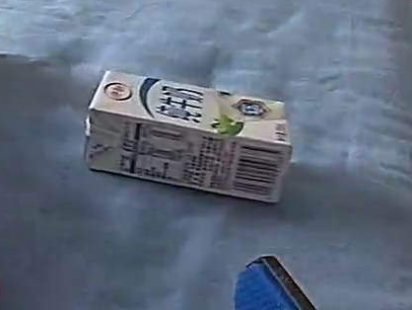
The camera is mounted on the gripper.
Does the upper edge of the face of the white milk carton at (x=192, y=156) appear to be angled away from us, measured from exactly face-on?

No

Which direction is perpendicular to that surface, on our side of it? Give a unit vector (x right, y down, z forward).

x=-0.06, y=0.49, z=-0.87

